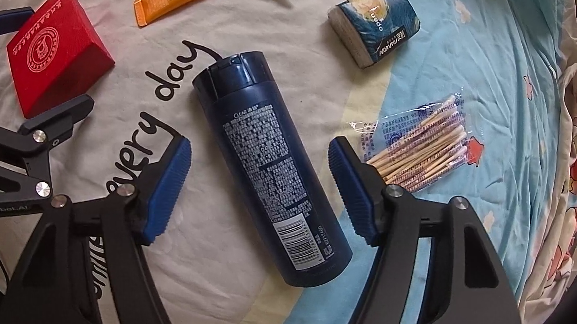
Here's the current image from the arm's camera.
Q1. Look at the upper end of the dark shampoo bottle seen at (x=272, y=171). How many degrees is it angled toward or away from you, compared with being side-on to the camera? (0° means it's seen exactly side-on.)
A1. toward by 10°

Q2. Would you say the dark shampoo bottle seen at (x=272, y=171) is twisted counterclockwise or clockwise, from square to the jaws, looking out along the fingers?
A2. CCW

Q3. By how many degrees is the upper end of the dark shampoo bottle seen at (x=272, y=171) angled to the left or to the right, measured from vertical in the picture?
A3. left by 25°

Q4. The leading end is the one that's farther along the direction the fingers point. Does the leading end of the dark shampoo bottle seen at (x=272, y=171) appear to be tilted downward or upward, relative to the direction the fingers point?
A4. up

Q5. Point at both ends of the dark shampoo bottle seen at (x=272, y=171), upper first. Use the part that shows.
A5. (x=222, y=55) and (x=326, y=283)

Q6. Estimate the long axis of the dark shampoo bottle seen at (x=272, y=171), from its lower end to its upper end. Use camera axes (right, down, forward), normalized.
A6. (-0.41, -0.91, -0.12)

